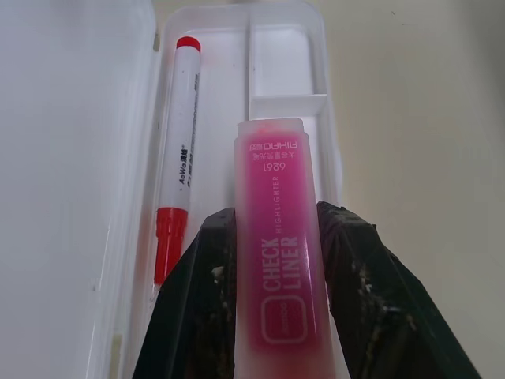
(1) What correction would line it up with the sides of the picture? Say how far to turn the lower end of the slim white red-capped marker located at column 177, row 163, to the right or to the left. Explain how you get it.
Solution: Ends: lower column 166, row 285; upper column 190, row 36
Result: Turn it 5° to the right.
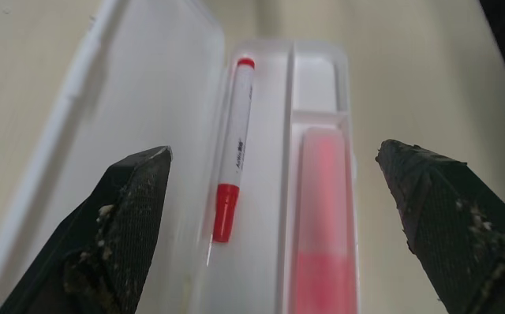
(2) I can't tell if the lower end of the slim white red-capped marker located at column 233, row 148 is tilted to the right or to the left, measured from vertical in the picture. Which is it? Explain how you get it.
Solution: Ends: lower column 219, row 242; upper column 248, row 58
Result: To the left.
